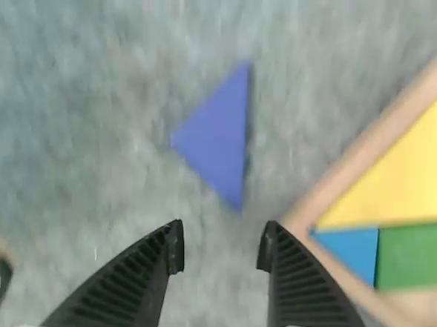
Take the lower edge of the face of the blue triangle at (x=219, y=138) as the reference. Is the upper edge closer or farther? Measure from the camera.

closer

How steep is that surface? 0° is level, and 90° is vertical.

5 deg

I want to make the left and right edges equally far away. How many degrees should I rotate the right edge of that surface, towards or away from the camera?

turn it 2 deg towards the camera

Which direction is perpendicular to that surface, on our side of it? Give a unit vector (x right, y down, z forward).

(0.04, 0.24, -0.97)

